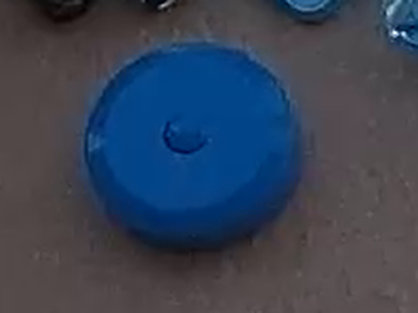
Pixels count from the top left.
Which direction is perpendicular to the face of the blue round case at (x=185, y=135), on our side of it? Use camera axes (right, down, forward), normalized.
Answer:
[-0.21, -0.42, -0.88]
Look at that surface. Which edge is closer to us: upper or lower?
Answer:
Lower
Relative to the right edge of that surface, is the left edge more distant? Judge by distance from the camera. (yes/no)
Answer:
Yes
